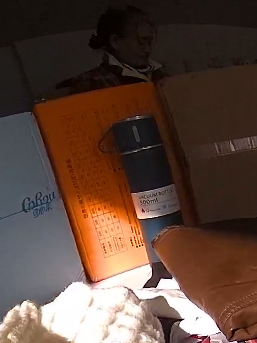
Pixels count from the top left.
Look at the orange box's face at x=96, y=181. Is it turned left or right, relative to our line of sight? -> Right
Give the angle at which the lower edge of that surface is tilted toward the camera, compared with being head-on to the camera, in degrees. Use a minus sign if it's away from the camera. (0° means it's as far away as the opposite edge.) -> 5
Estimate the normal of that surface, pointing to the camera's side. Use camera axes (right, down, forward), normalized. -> x=0.34, y=-0.11, z=-0.94
